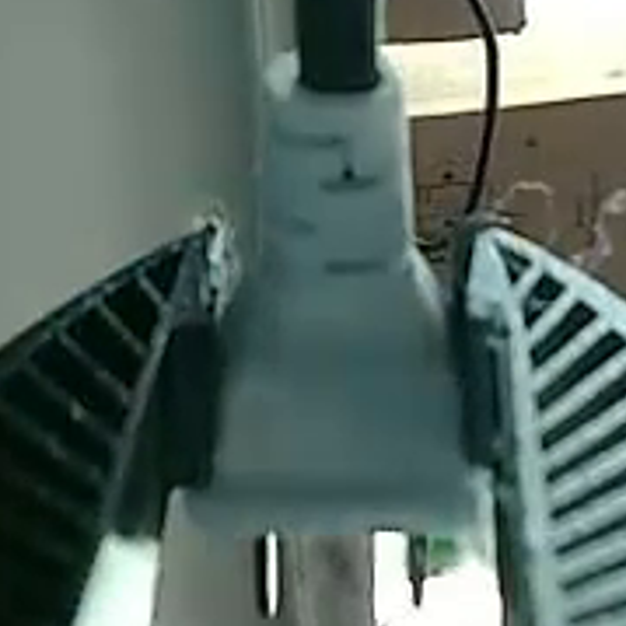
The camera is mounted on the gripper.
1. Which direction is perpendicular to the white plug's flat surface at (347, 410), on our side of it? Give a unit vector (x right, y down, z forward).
x=-0.04, y=-0.13, z=-0.99
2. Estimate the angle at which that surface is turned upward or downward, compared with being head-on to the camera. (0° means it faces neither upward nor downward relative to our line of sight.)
4 deg up.
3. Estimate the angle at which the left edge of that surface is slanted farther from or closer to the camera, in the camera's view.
1 deg farther.
